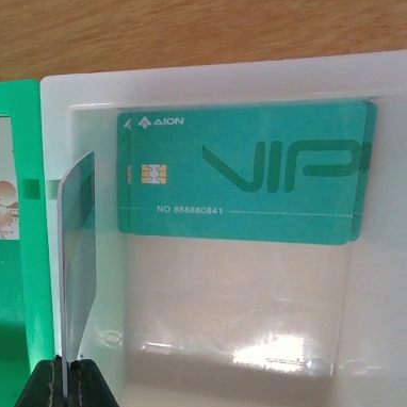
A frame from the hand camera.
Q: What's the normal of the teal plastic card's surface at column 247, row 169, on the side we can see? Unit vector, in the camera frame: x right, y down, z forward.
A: (-0.03, 0.19, -0.98)
